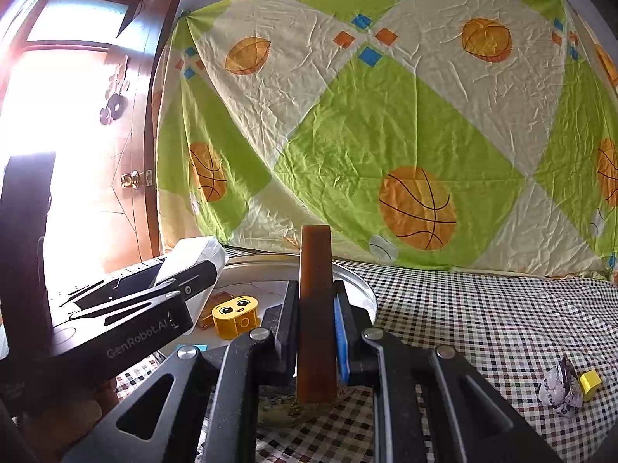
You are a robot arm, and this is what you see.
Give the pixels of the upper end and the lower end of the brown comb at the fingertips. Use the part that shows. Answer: (316, 225) and (315, 403)
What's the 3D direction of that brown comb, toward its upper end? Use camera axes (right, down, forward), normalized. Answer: (0.02, -0.75, 0.66)
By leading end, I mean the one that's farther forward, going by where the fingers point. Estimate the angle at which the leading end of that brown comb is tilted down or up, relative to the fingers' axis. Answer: Up by 32°.
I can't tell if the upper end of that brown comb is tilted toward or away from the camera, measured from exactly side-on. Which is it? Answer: Away.
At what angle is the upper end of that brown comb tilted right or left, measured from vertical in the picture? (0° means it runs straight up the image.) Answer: 0°.
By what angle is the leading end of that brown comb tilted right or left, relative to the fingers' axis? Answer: Right by 1°.
